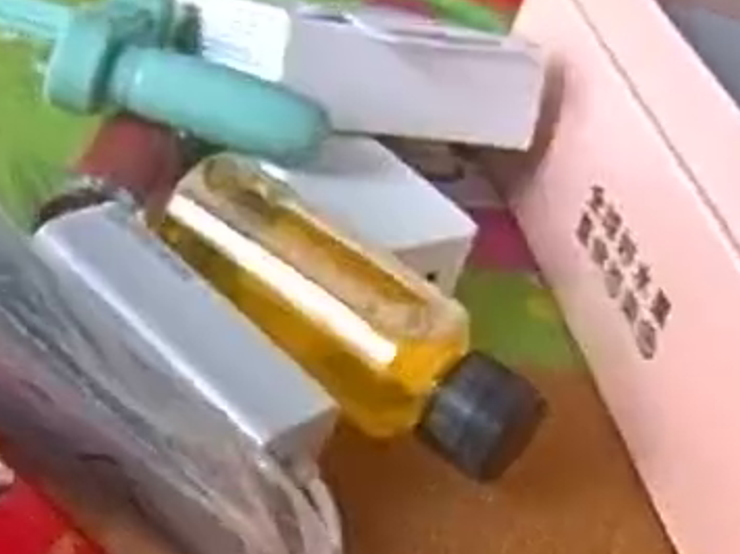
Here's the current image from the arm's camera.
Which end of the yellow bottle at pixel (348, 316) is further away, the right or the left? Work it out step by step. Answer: Ends: right (515, 457); left (181, 178)
Axis, left to right (right, down, forward): (0.74, 0.61, -0.30)
Result: left
